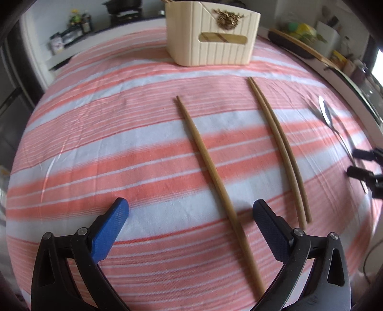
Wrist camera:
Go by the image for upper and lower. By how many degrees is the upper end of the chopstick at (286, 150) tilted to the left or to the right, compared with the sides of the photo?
21° to the left.
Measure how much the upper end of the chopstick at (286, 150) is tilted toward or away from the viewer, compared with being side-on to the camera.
35° away from the viewer.
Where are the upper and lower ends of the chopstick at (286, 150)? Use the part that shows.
(248, 78) and (306, 229)
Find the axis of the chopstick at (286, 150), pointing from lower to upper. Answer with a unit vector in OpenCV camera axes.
[-0.03, -0.85, 0.53]
